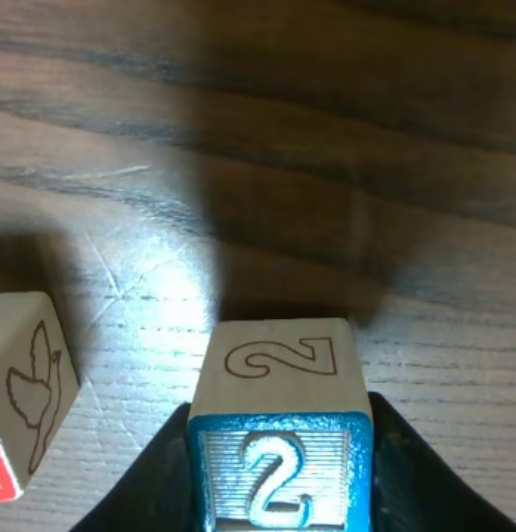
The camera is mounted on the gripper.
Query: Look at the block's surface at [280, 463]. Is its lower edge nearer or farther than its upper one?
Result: Farther.
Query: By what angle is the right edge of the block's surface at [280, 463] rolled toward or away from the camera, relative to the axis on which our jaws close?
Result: Toward by 1 degree.
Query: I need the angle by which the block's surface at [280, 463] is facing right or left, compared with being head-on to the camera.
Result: Left by 1 degree.
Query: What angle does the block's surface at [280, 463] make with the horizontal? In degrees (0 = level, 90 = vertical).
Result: 9 degrees.
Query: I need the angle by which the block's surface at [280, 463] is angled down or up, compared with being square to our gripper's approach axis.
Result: Up by 9 degrees.
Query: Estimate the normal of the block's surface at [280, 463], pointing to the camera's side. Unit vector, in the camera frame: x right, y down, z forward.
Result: x=-0.05, y=0.28, z=-0.96
